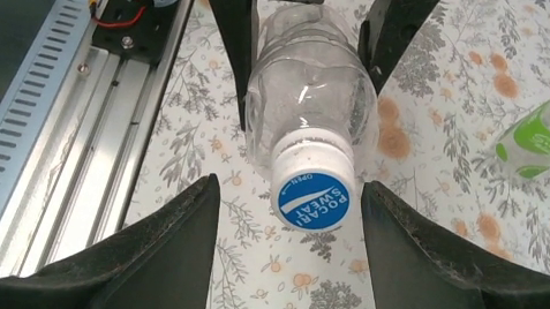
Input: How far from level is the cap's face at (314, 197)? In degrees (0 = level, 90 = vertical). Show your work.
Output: Normal (right, down, forward): x=-0.03, y=0.54, z=-0.84
Up: x=0.26, y=-0.43, z=-0.87
Result: 61 degrees
